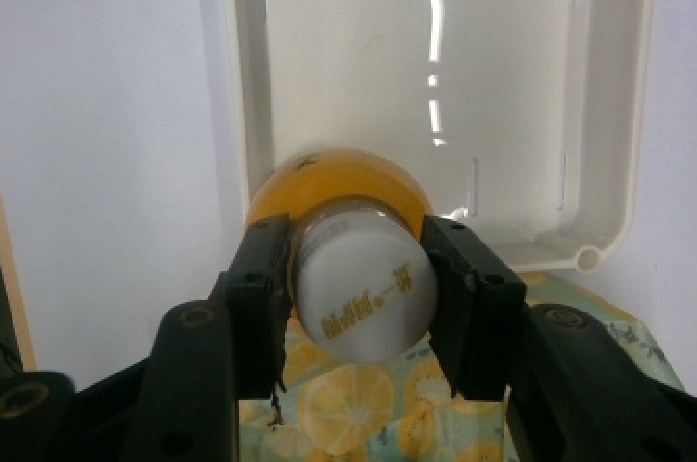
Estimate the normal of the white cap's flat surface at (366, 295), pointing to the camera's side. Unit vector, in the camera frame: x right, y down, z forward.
x=0.14, y=0.13, z=-0.98

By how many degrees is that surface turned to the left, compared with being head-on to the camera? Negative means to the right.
-11

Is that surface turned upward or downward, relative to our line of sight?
downward

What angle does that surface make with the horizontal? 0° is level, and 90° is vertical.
5°

